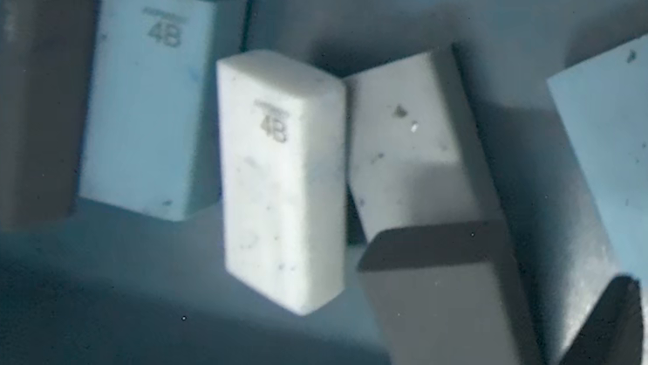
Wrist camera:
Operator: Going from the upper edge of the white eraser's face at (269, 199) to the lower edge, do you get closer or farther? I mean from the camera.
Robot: Farther.
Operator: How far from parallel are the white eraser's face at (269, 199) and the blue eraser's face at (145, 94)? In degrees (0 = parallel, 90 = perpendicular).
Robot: 19°.
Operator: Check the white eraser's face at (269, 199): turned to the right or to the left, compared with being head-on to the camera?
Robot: Left.
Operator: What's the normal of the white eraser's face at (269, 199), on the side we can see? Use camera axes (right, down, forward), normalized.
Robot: x=-0.77, y=0.38, z=-0.50
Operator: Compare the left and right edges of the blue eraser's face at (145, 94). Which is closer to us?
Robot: Right.
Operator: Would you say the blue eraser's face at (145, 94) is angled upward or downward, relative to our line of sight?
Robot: Down.
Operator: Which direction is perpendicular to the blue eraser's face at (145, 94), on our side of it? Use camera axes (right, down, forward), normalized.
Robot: x=-0.57, y=0.34, z=-0.75
